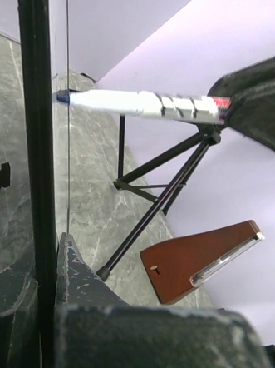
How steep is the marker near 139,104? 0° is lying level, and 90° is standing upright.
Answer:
36 degrees
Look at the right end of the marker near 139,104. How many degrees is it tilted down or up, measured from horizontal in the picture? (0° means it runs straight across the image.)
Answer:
5 degrees down
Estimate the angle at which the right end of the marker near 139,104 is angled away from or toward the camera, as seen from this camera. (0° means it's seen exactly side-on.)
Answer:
22 degrees away
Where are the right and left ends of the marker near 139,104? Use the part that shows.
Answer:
228,113 and 57,97
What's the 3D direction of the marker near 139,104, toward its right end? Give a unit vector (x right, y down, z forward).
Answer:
(0.93, 0.04, 0.38)
